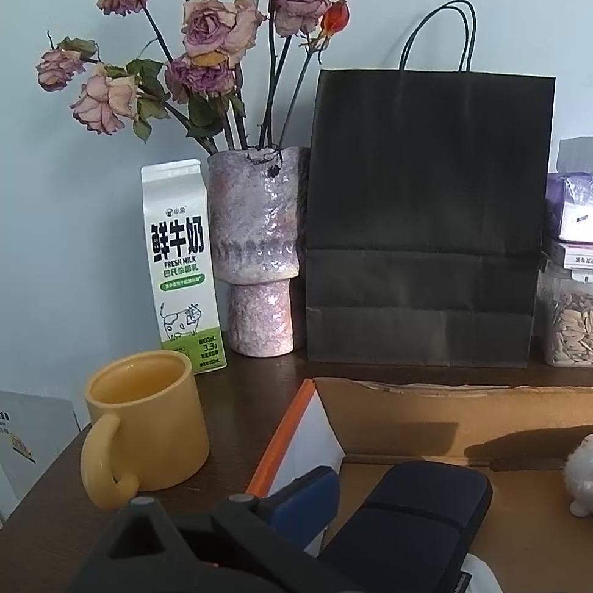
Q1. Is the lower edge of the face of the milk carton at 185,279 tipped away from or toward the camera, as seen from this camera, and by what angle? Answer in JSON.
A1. {"direction": "away", "degrees": 10}

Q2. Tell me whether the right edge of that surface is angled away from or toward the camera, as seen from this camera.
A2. Away.

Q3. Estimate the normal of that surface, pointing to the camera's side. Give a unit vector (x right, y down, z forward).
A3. [0.38, 0.21, -0.90]

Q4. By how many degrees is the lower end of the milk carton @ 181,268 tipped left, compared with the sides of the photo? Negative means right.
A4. -7

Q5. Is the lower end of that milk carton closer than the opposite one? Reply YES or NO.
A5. NO

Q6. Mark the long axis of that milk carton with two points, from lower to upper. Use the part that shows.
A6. 201,374 and 173,161

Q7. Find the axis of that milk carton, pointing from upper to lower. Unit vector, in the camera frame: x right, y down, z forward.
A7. [0.11, 0.96, 0.25]

